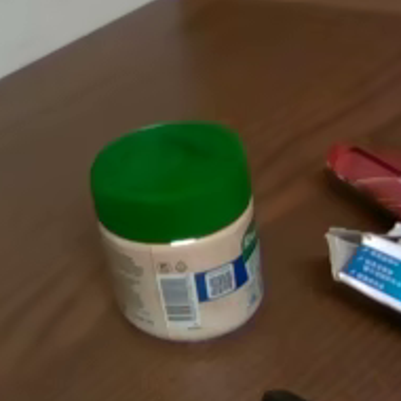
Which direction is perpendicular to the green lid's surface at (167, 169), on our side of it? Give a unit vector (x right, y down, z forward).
x=-0.13, y=-0.76, z=-0.63
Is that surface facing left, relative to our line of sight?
yes
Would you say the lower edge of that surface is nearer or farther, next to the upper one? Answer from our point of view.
nearer
